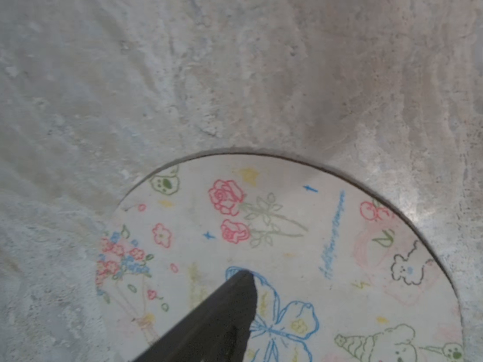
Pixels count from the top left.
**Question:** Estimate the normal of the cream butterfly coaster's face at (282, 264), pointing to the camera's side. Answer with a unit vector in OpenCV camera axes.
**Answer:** (-0.50, 0.42, -0.75)

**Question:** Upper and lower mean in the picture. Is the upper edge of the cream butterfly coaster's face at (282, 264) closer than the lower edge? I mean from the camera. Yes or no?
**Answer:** Yes

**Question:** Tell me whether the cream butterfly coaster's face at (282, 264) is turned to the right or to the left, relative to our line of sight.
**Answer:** Left

